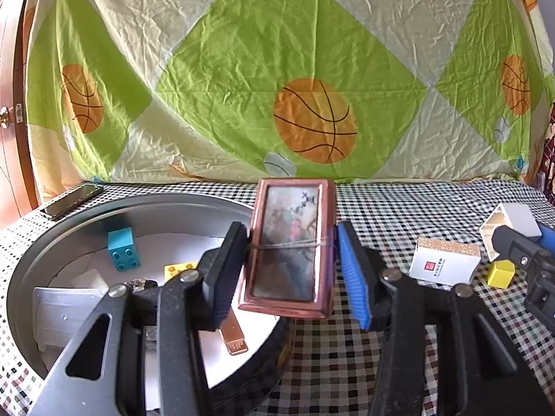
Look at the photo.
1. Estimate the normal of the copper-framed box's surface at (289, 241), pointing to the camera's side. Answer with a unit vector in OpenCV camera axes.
x=-0.16, y=-0.46, z=-0.87
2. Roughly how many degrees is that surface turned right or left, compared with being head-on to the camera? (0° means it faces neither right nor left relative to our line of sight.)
7 degrees left
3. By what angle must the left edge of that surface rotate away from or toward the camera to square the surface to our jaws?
turn it 8 degrees toward the camera
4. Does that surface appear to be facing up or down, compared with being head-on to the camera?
up
